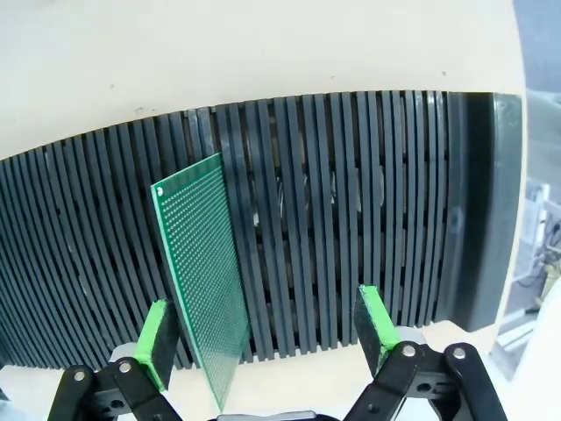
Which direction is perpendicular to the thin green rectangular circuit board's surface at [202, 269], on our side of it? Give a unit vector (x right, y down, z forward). x=0.99, y=-0.06, z=-0.13
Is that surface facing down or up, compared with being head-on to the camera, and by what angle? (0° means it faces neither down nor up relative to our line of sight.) Up by 2°.
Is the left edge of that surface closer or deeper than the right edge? Closer.
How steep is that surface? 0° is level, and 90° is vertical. 77°.
